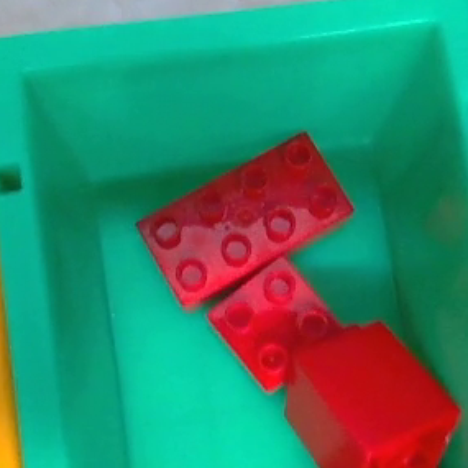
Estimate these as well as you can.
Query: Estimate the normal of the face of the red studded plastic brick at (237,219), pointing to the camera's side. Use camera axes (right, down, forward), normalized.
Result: x=-0.05, y=-0.26, z=-0.96
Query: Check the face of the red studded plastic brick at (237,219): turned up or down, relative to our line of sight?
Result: Up
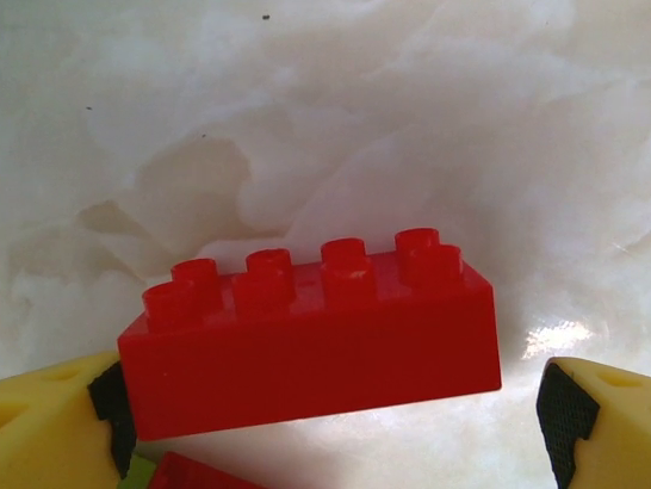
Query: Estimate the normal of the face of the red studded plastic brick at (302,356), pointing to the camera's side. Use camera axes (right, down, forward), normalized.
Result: x=0.01, y=0.22, z=-0.98
